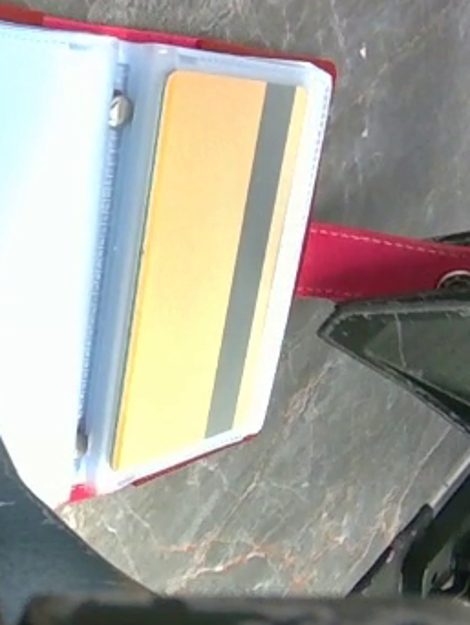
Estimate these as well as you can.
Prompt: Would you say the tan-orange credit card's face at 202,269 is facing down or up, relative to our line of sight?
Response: down

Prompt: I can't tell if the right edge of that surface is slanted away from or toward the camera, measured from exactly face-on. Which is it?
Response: away

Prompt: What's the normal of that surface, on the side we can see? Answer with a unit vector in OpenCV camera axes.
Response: x=0.83, y=0.26, z=-0.49

